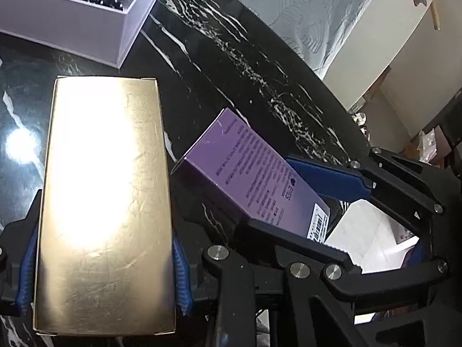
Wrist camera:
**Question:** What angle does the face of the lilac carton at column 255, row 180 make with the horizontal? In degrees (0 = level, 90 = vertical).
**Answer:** 8°

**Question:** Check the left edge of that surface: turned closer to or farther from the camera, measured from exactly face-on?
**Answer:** closer

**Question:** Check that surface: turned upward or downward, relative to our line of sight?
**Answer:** up

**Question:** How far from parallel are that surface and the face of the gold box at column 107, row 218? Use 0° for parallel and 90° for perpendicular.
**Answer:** 13°

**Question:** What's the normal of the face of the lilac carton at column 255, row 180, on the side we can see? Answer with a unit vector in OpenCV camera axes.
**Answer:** (0.56, -0.45, -0.69)

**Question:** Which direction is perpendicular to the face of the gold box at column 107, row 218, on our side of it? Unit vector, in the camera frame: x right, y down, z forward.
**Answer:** (0.41, -0.37, -0.83)

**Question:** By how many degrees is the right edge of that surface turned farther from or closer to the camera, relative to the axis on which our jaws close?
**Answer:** 0°

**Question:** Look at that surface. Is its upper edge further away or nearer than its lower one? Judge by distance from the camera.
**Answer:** further away

